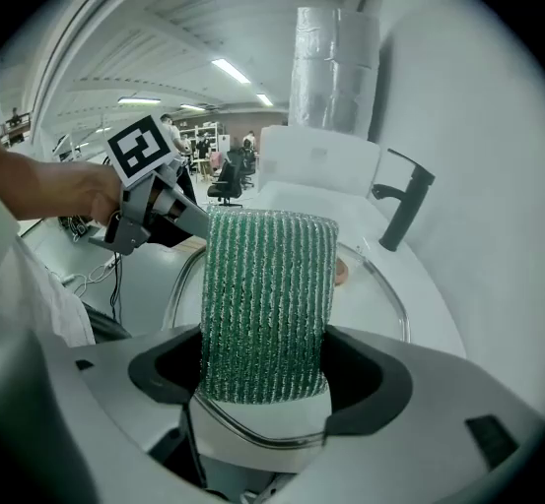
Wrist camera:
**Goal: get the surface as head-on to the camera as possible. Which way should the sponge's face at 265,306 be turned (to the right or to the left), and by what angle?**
turn it left by 5°

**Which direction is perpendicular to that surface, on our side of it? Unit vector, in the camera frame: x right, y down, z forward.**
(0.13, -0.13, -0.98)

